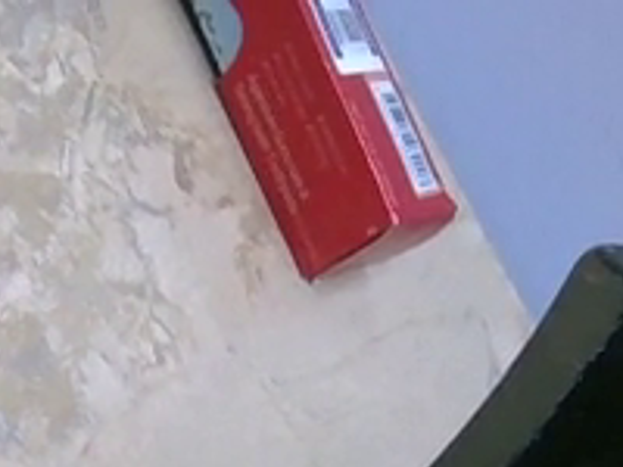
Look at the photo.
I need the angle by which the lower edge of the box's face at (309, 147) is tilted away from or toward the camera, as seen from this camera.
1° away
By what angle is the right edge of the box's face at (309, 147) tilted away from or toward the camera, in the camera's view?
26° toward
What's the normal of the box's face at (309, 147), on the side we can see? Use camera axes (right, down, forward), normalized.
(-0.44, 0.06, -0.90)
